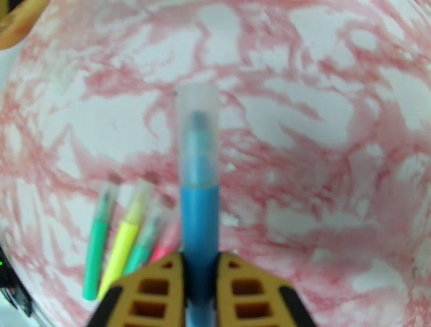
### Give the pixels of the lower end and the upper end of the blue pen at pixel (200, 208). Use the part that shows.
(201, 326) and (199, 84)

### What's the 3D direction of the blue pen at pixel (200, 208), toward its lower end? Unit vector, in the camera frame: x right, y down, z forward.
x=0.00, y=0.99, z=0.10

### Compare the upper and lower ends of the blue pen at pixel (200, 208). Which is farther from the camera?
lower

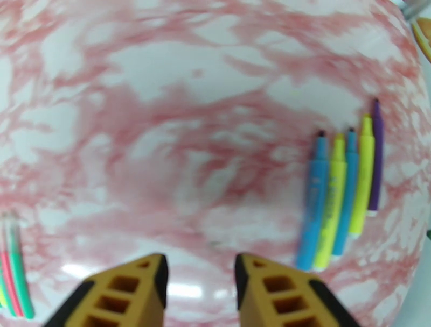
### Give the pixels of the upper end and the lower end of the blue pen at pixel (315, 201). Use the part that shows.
(321, 131) and (302, 270)

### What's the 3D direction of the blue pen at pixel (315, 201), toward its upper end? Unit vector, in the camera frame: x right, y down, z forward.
x=0.11, y=-0.99, z=0.06

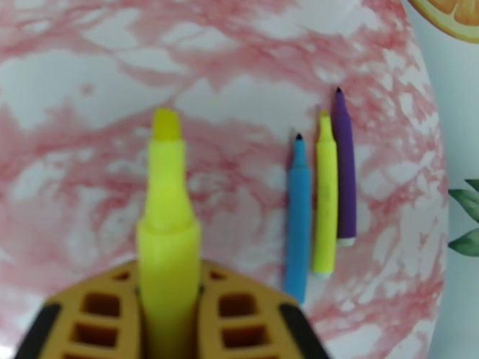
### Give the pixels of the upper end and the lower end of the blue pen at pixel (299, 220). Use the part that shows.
(297, 134) and (294, 303)

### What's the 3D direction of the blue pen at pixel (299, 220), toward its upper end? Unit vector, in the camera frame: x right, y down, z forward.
x=0.00, y=-0.99, z=0.15

